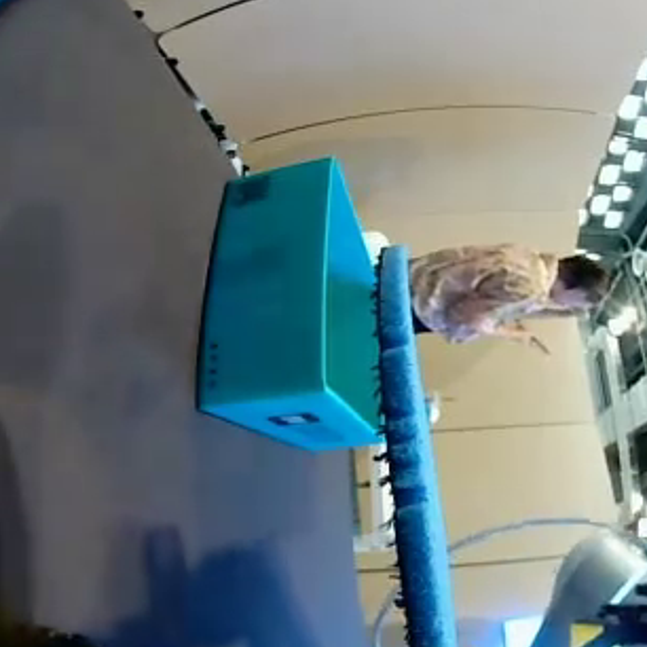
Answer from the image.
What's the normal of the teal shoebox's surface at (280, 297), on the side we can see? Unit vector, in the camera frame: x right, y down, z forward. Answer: x=-0.31, y=-0.38, z=-0.87
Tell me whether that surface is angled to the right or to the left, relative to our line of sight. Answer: Left.
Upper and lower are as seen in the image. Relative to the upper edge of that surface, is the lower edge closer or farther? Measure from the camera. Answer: Closer.
